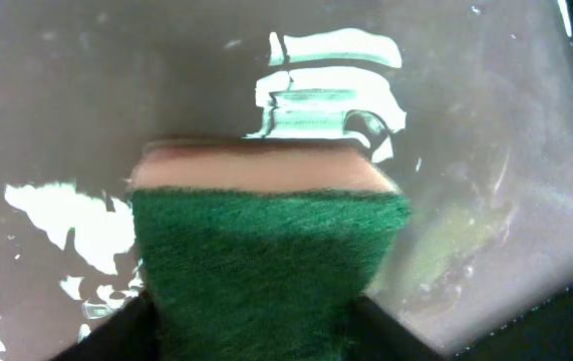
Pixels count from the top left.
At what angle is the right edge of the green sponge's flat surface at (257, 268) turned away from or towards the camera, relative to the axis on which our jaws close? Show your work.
Normal (right, down, forward): (0.15, 0.39, -0.91)
Line between the fingertips: (0.99, 0.01, 0.10)
Result: 4 deg away
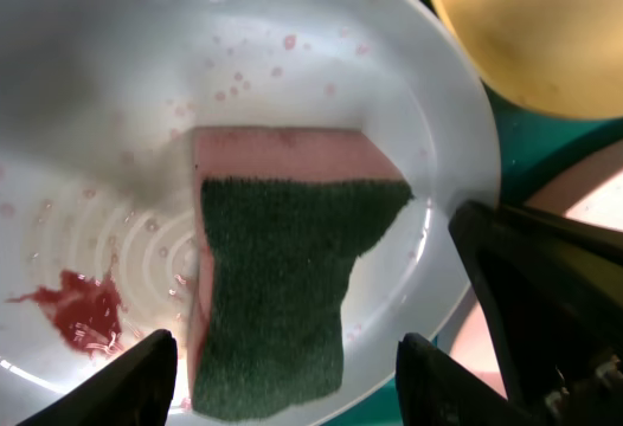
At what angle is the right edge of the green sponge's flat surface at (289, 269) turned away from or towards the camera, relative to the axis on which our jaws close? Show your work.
Normal (right, down, forward): (0.29, 0.52, -0.80)
Line between the fingertips: (1.00, 0.01, 0.07)
Result: 14 deg away
